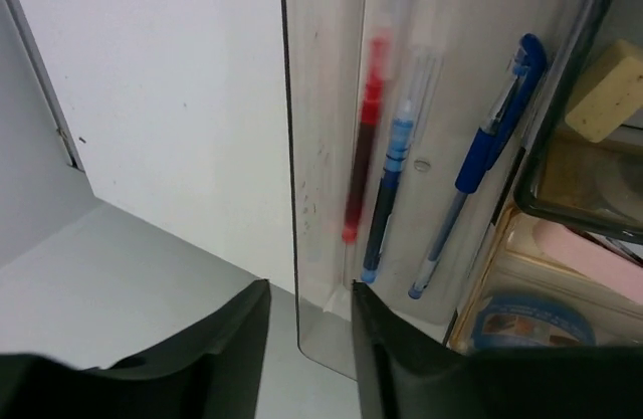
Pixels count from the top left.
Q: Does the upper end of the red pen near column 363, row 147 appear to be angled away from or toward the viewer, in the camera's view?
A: Toward.
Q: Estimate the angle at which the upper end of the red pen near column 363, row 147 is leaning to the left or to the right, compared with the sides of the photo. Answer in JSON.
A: {"direction": "right", "degrees": 9}
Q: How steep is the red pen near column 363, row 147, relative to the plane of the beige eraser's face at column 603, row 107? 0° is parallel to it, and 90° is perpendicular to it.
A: 6 degrees.
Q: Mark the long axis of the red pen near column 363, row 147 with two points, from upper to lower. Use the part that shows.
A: column 382, row 36 and column 347, row 245
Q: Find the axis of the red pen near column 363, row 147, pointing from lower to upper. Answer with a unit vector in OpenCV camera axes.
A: [0.07, -0.77, -0.64]
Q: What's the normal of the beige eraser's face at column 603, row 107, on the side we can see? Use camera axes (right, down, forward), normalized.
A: [-0.43, 0.47, -0.77]
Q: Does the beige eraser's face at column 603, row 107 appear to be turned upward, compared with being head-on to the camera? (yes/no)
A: No.
